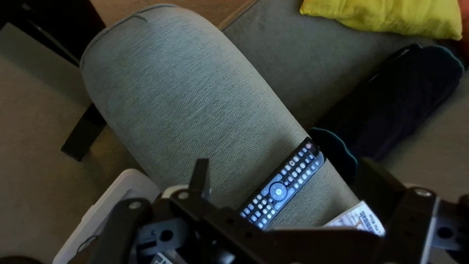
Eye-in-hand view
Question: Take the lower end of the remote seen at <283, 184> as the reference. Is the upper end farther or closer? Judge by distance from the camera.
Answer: Farther

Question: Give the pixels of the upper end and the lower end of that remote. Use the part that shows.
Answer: <318, 145> and <247, 223>

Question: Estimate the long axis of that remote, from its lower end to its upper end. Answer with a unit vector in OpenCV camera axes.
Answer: [0.70, -0.68, 0.24]

